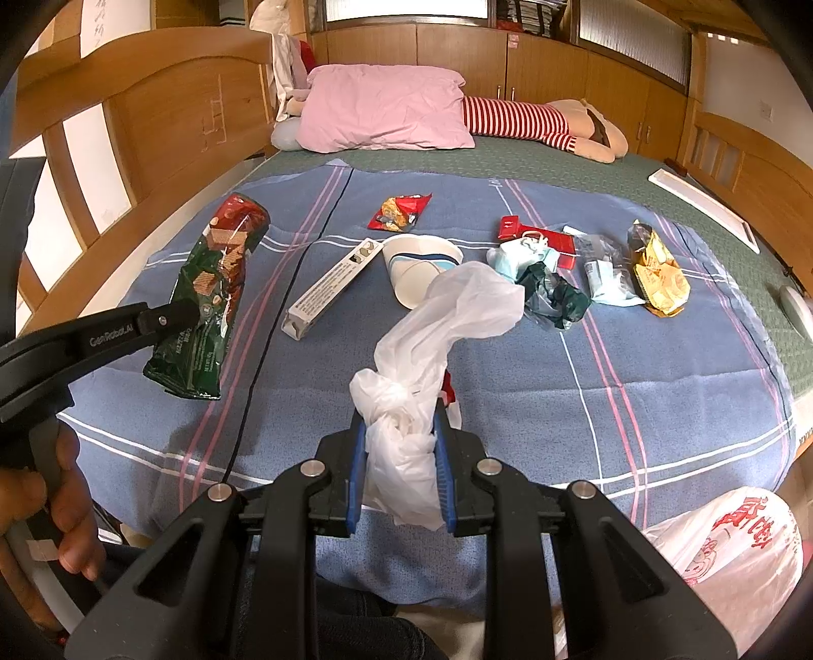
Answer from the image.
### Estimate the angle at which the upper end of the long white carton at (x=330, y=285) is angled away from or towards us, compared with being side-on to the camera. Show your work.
Ends: upper (x=378, y=239); lower (x=285, y=333)
Axis, lower to upper (right, down, forward): x=0.42, y=-0.66, z=0.62
Result: away by 38 degrees

